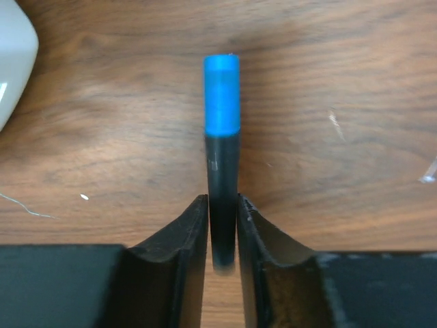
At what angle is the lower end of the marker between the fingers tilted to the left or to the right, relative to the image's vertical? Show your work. Ends: lower (x=223, y=270); upper (x=221, y=54)
Result: 0 degrees.
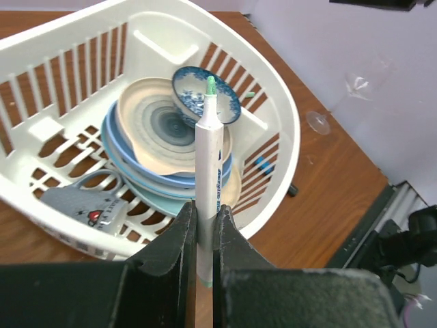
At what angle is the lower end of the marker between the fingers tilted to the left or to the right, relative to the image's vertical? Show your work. Ends: lower (x=203, y=286); upper (x=212, y=76)
Result: Left by 2 degrees.
